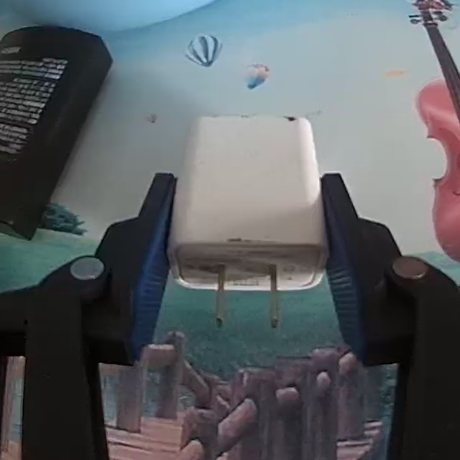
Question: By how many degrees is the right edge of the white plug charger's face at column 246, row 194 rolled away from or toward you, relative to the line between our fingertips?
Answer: 2° toward me

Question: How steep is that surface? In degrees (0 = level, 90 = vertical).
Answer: 8°

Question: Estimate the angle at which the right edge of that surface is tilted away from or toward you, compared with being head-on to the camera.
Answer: 2° toward me

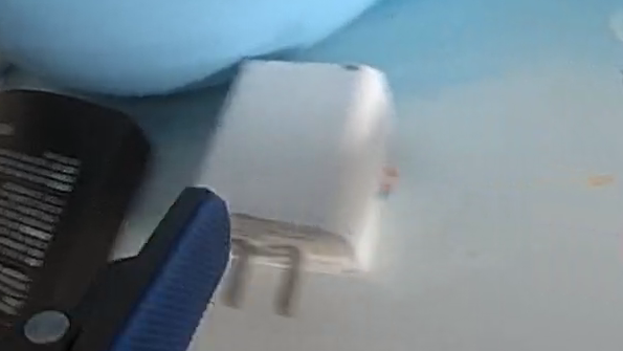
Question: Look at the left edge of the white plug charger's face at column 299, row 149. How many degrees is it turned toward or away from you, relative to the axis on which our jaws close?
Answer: 5° away from me

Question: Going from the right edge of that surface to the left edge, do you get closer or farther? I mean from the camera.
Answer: farther

